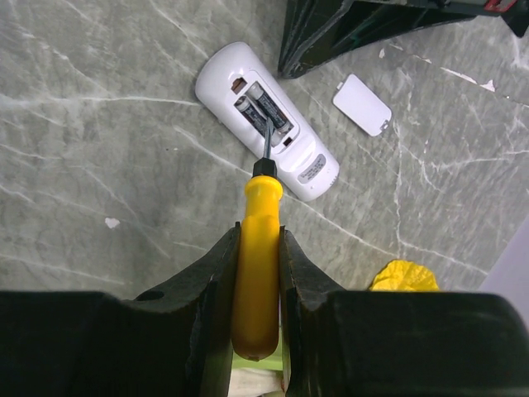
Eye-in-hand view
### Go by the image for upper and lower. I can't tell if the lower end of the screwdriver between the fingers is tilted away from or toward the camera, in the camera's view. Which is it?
Toward the camera.

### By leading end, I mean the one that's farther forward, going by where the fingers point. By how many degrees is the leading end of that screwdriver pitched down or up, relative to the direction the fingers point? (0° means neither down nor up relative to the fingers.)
7 deg down.

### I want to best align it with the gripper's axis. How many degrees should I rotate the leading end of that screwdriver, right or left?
Turn it 1 deg left.

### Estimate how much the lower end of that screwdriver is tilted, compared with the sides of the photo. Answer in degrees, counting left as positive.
4

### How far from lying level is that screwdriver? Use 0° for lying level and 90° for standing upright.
60 deg.

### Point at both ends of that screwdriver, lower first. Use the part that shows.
(251,360) and (268,117)

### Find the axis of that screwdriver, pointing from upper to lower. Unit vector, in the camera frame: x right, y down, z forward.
x=-0.05, y=0.69, z=-0.72

